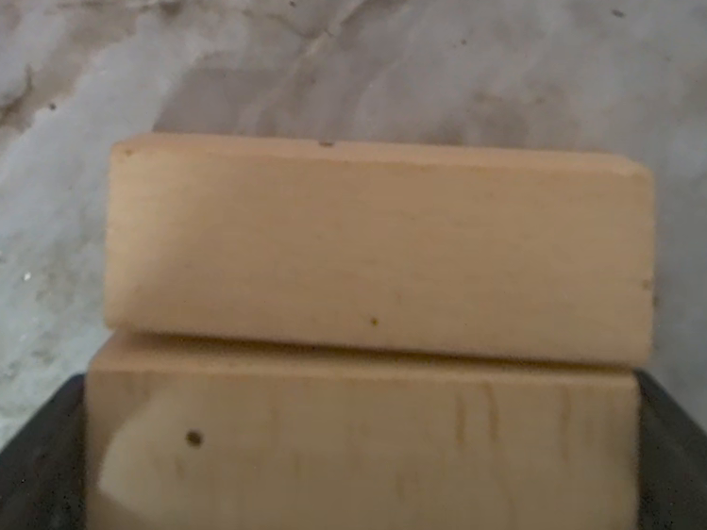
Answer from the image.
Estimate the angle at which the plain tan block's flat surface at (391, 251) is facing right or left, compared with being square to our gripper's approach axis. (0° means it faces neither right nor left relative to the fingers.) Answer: Left by 6 degrees
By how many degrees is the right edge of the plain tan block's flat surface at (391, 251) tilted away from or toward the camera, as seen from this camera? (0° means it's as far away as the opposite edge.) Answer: Toward the camera by 2 degrees
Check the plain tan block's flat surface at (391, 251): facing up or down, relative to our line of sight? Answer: Down
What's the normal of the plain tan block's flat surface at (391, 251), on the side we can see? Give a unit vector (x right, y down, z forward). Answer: [-0.09, 0.28, -0.95]
